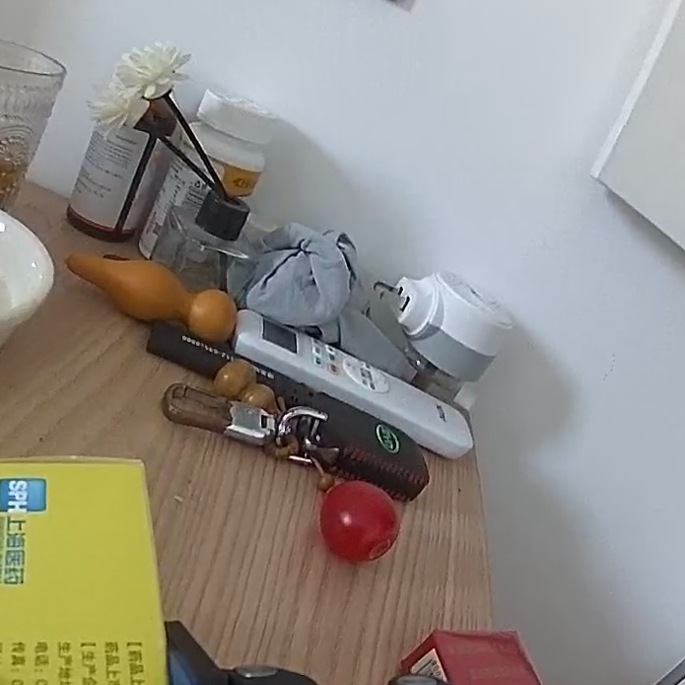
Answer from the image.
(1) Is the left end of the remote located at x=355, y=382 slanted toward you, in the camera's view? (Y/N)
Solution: Y
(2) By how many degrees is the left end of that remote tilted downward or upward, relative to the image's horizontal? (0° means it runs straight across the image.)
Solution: 26° up.
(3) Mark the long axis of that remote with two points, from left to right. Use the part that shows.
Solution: x=234, y=325 and x=473, y=443
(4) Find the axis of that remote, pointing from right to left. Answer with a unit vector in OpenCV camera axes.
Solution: (-0.86, -0.41, -0.30)
